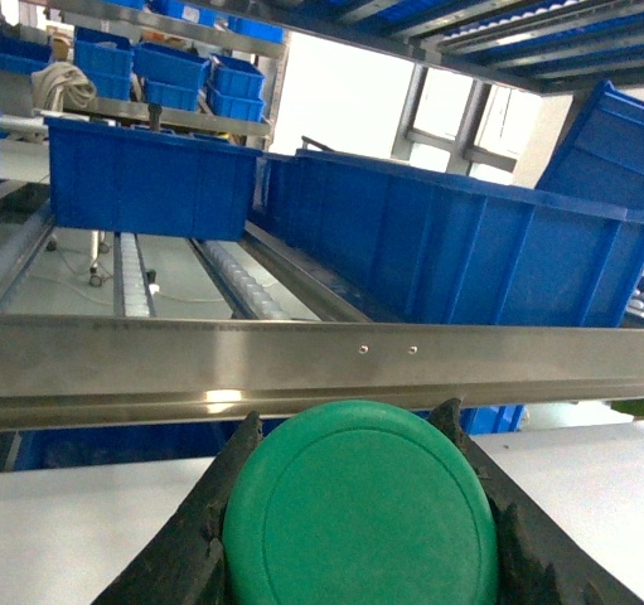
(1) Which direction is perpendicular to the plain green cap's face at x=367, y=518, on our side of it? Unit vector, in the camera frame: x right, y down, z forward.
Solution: x=0.06, y=-0.43, z=-0.90
